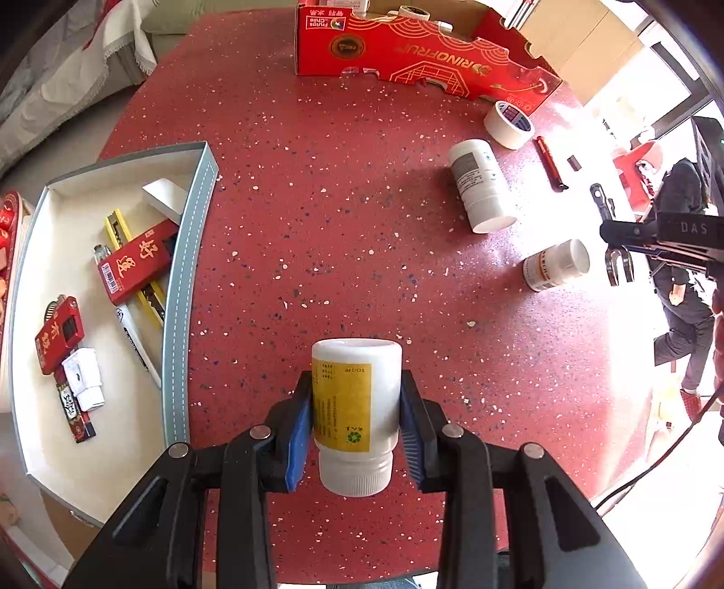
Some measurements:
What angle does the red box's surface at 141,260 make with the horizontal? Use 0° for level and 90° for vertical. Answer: 18°
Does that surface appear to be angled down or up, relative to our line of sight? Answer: up
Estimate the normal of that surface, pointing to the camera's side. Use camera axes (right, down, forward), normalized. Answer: [0.43, -0.33, -0.84]
